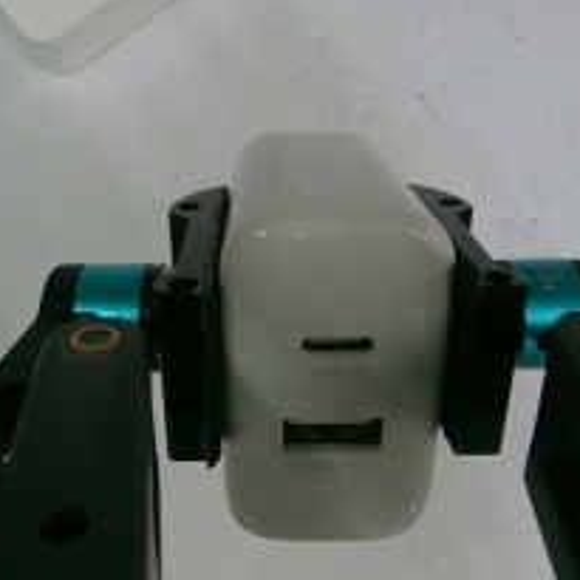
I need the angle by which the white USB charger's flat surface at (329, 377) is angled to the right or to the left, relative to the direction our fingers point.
0°

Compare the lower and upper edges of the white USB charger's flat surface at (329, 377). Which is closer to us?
upper

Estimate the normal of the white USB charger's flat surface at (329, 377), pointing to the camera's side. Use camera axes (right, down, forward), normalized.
[0.05, 0.38, -0.92]

